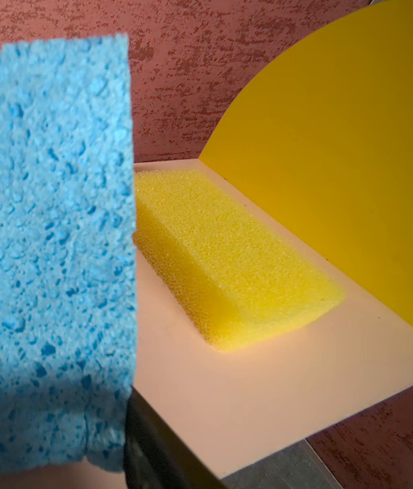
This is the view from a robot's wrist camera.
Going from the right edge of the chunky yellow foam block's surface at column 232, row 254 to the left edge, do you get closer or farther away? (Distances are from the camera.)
closer
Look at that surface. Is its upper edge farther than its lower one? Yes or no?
yes
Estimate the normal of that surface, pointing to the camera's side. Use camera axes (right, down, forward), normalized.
x=0.48, y=-0.69, z=-0.54
